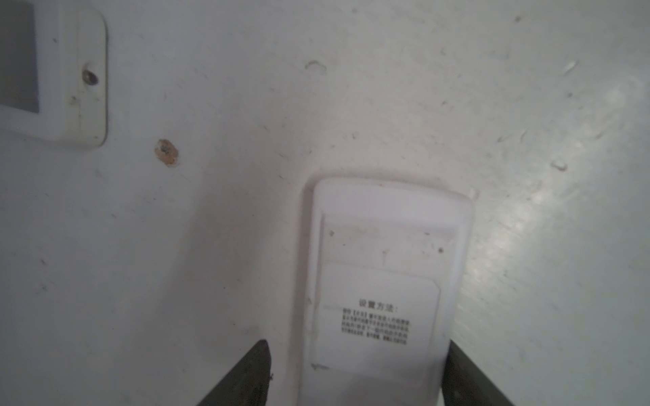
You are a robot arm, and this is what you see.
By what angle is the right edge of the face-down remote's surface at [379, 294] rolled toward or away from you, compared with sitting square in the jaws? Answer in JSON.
{"direction": "toward", "degrees": 10}
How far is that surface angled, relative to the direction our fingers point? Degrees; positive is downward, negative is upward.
-19
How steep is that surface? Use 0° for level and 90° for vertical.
2 degrees.
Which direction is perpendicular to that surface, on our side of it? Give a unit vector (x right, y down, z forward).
(-0.26, 0.07, -0.96)
